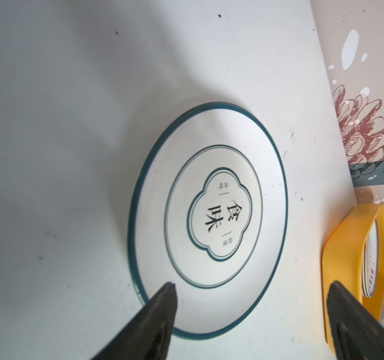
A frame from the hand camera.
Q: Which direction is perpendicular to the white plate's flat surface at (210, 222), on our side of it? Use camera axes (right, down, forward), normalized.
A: [0.57, 0.00, -0.82]
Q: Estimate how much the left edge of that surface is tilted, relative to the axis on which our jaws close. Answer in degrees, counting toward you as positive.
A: 51
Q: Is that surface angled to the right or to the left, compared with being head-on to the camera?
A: right
